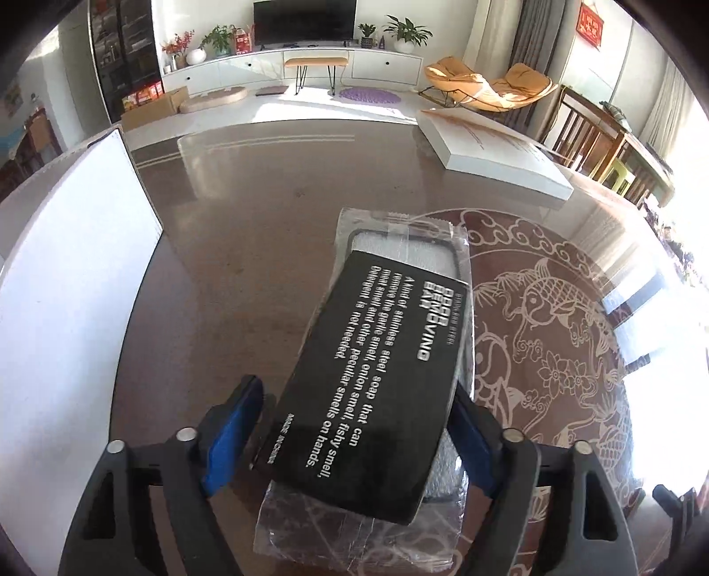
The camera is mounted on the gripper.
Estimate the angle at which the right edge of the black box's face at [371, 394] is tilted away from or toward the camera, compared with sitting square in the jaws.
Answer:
0 degrees
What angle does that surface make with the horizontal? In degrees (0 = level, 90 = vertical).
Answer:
3 degrees
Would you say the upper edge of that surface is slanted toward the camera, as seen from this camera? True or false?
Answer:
false
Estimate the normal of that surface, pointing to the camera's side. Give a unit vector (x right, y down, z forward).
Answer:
(0.04, -0.55, -0.83)
